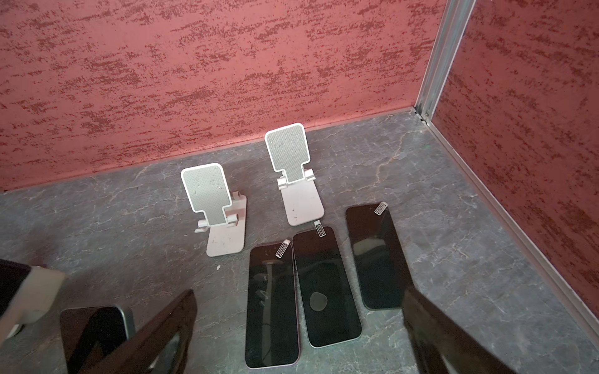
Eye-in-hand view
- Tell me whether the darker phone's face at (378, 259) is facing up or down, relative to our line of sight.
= up
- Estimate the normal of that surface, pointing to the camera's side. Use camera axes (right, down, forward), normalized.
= (-0.17, -0.59, -0.79)
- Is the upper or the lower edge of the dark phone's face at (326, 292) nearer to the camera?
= lower
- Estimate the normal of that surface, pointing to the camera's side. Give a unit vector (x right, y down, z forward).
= (-0.13, -0.59, -0.79)
